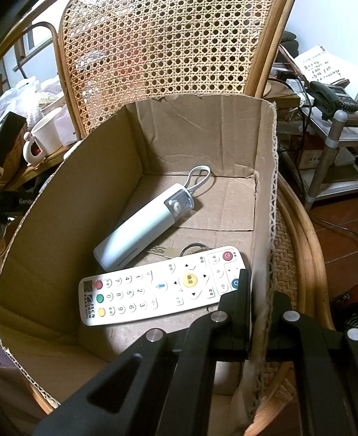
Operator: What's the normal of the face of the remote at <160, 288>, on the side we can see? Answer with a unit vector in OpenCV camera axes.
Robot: x=-0.16, y=-0.52, z=-0.84
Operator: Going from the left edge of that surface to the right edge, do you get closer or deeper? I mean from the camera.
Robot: closer
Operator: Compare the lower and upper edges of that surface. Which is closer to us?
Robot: lower
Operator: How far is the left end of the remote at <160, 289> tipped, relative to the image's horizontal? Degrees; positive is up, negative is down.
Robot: -13
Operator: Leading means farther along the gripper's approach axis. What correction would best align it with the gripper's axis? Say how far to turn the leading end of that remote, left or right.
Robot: turn it left by 70°
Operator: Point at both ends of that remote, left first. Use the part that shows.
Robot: <77, 305> and <245, 266>
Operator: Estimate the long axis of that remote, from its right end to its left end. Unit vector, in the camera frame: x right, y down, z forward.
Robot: x=-0.97, y=0.23, z=0.05
